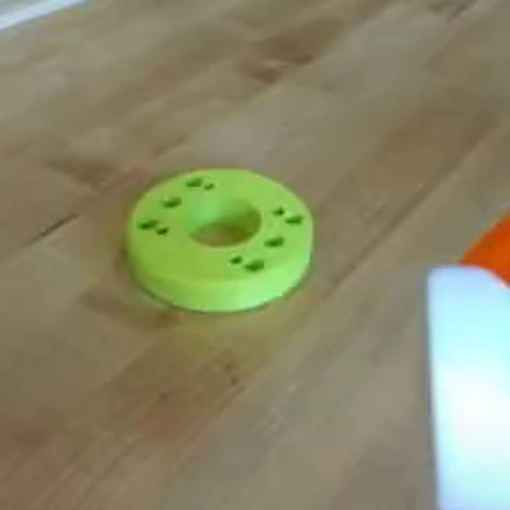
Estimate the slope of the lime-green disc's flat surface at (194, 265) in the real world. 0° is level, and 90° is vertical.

3°

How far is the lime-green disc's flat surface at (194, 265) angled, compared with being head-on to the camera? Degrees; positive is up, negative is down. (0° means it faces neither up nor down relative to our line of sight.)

45

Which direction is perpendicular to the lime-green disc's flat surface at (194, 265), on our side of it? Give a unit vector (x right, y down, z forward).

(-0.02, -0.71, -0.70)

